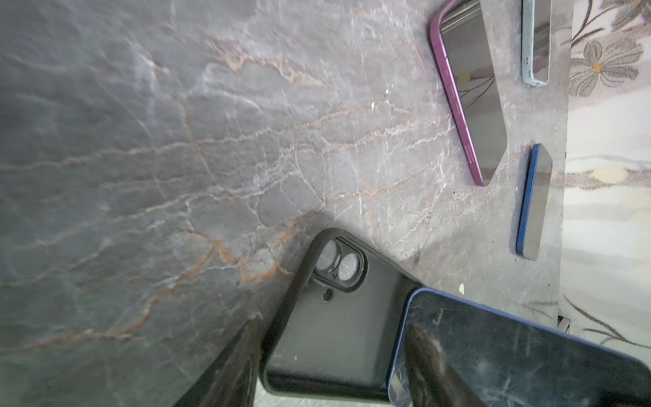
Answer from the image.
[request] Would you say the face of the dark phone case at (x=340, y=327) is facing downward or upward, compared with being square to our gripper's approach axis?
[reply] Upward.
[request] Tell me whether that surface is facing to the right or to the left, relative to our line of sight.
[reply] To the right.
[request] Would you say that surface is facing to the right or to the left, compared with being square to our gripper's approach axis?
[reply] To the right.
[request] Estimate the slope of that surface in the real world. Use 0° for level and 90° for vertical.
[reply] 1°.
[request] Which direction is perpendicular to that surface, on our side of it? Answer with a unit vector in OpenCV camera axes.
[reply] [0.55, 0.05, -0.83]
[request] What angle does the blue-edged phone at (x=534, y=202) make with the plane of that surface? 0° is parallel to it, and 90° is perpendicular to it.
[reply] 2°.
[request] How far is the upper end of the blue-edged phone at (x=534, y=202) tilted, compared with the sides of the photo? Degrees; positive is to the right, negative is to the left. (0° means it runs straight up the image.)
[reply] 9
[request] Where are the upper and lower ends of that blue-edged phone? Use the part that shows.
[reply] (x=543, y=143) and (x=526, y=258)
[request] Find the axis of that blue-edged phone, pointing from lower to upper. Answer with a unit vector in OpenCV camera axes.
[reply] [0.23, -0.97, 0.06]
